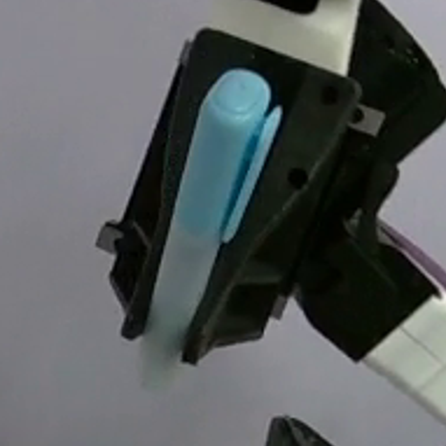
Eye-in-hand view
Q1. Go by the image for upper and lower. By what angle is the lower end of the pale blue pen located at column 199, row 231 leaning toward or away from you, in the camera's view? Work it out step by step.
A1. Ends: lower column 143, row 383; upper column 257, row 74
Axis, upper to lower (right, down, forward): x=-0.28, y=0.73, z=0.62
Result: away by 41 deg

